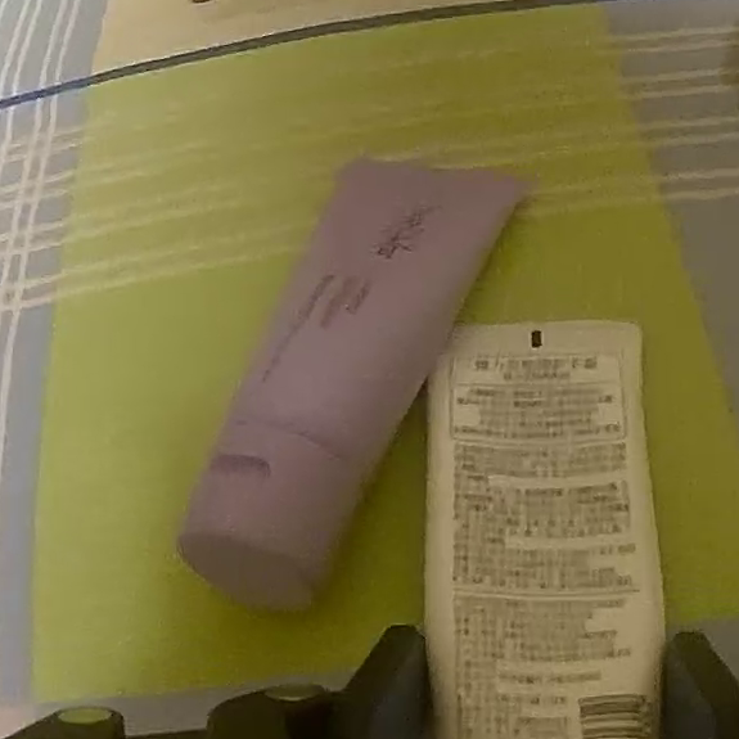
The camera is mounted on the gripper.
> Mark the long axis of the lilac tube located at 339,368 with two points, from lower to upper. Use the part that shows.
230,597 and 458,143
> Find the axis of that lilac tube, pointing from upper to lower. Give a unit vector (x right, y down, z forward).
(-0.36, 0.74, -0.57)
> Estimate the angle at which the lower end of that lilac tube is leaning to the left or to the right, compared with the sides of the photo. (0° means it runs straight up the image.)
left by 27 degrees
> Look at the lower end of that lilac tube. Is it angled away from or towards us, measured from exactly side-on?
towards
